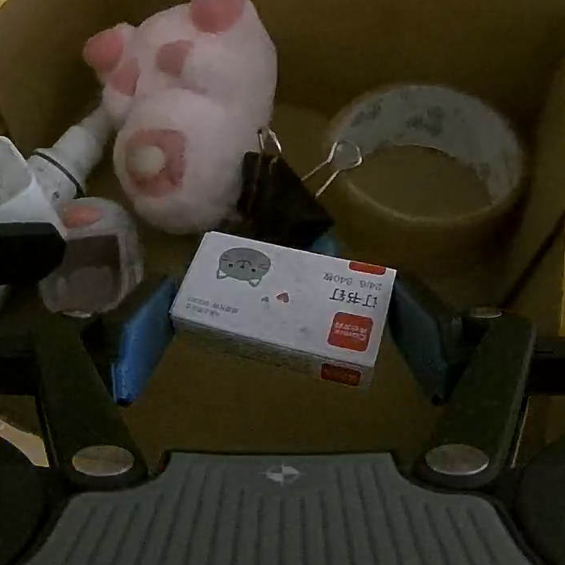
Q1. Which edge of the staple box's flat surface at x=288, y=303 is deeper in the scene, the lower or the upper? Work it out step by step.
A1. Normal (right, down, forward): x=-0.02, y=-0.54, z=-0.84
Result: The upper edge

